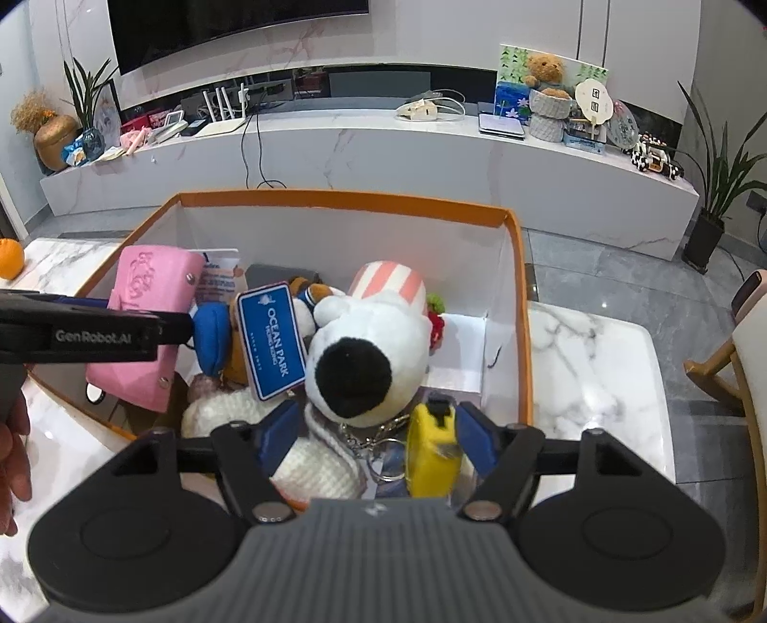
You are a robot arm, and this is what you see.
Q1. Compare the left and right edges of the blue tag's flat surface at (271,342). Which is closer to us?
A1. Left.

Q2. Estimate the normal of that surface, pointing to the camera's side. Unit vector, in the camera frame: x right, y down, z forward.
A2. (0.72, -0.04, -0.69)

